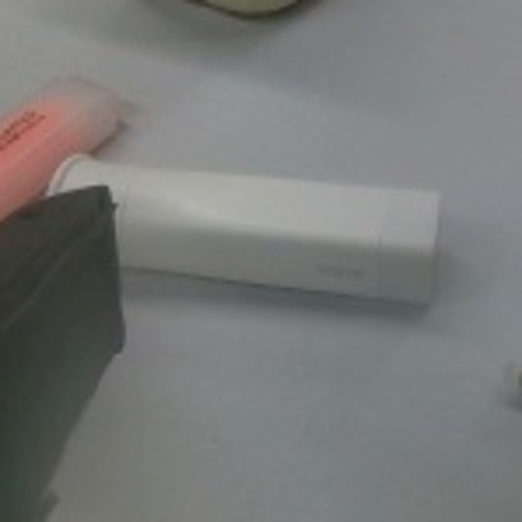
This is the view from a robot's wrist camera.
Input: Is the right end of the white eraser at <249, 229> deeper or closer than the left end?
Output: Closer.
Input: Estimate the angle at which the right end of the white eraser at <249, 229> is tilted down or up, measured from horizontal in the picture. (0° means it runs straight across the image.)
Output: Down by 8 degrees.
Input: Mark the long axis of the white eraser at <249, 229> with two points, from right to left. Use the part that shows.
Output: <437, 254> and <48, 201>
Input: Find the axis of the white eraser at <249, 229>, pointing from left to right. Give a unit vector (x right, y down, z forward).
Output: x=0.96, y=0.14, z=-0.24
